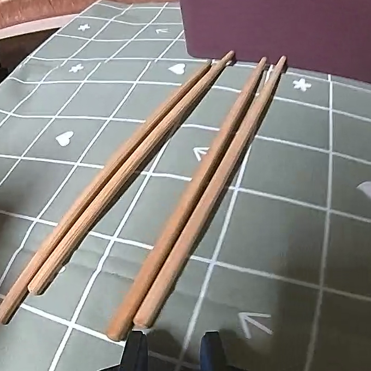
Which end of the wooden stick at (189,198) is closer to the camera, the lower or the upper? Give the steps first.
Ends: upper (267,59); lower (112,339)
Axis, lower to upper (right, down, forward): x=0.40, y=-0.69, z=0.60
Result: The lower end.
